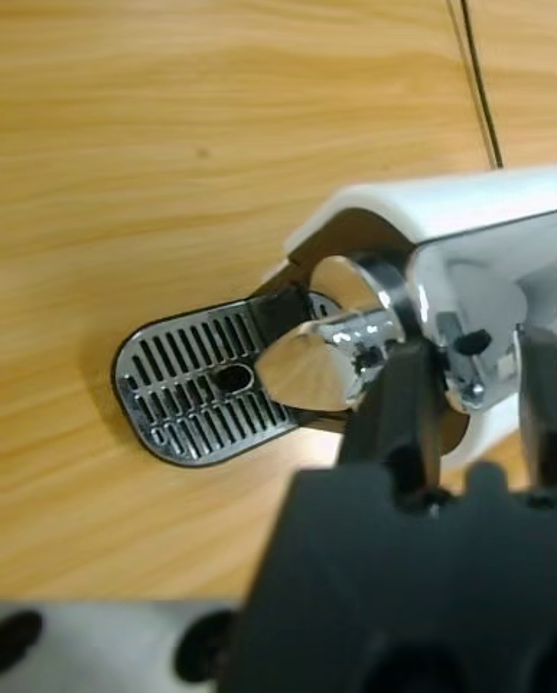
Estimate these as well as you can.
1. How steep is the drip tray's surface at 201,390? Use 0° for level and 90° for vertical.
1°
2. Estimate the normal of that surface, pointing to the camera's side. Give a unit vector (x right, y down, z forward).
[0.27, -0.07, -0.96]
